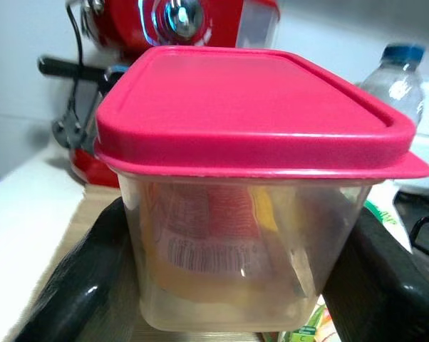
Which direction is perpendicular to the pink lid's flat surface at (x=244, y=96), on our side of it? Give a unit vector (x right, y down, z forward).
x=0.06, y=-0.86, z=-0.51
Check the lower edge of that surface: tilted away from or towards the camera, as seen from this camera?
Towards
